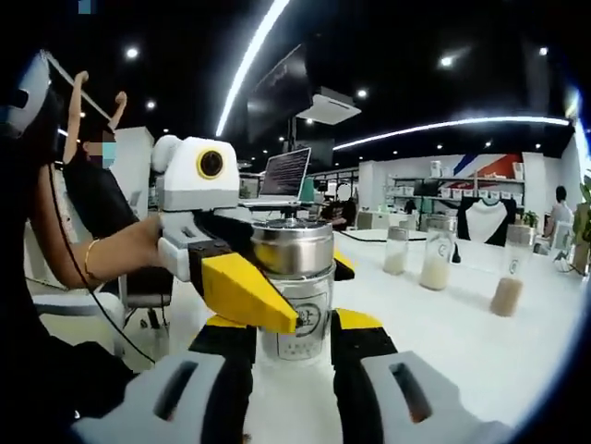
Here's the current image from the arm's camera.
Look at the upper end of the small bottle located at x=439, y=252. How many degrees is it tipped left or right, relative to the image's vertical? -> 8 degrees right
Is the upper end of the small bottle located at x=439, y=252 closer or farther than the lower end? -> Closer
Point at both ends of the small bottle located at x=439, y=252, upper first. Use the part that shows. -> x=442, y=215 and x=432, y=289
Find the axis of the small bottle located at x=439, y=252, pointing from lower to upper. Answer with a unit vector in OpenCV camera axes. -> (0.01, -1.00, -0.08)
